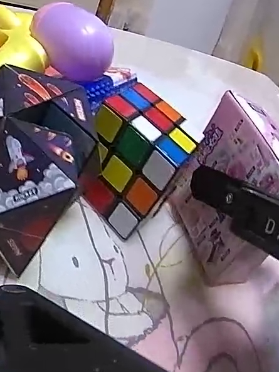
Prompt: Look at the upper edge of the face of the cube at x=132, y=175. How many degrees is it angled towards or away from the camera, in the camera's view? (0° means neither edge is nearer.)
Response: towards by 20°

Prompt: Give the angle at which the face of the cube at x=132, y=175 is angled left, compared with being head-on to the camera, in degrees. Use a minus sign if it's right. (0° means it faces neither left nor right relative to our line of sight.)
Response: 30

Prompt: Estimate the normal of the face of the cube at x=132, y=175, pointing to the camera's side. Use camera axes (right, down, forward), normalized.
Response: x=-0.47, y=0.32, z=-0.82

